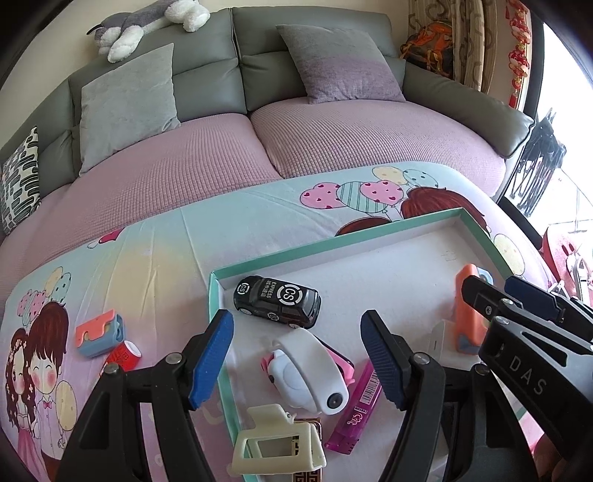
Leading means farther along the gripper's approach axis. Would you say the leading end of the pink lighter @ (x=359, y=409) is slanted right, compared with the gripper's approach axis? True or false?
True.
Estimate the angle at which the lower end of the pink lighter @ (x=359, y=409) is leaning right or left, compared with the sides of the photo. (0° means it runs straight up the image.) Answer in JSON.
{"direction": "left", "degrees": 24}
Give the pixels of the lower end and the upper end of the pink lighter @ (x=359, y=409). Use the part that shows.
(x=337, y=452) and (x=377, y=363)
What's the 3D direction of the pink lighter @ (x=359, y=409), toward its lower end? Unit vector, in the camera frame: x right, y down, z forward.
(-0.42, 0.72, -0.55)
